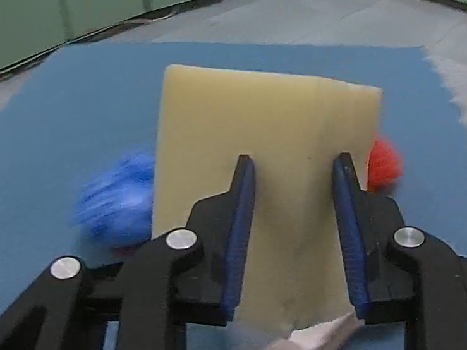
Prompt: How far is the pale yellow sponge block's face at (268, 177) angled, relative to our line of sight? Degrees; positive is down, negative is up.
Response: 5

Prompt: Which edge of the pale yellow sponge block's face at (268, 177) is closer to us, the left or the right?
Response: right

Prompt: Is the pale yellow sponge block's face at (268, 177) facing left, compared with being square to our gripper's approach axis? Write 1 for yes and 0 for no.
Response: 1

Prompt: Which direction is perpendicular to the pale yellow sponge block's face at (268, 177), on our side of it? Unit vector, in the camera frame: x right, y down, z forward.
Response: (-0.56, 0.07, -0.83)

